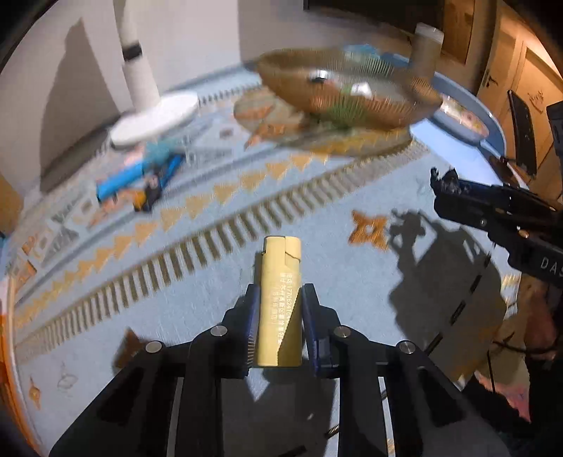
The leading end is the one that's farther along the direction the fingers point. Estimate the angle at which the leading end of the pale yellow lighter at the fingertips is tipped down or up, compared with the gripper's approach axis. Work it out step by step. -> Ends: upper column 281, row 236; lower column 279, row 366
Axis, lower to upper (right, down, forward): (0.01, -0.85, 0.53)
Fingers: (-0.02, -0.24, 0.97)
Result: 44 degrees up
